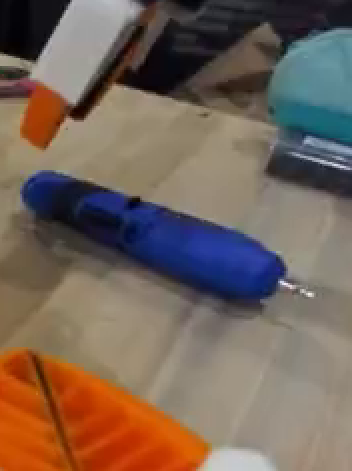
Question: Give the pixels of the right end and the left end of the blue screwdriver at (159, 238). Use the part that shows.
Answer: (311, 298) and (24, 185)

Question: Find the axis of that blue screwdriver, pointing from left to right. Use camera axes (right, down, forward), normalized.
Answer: x=0.89, y=0.39, z=-0.25

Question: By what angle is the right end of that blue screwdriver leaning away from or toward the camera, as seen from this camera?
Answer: toward by 16 degrees

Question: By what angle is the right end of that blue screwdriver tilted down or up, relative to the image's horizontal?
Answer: down by 21 degrees

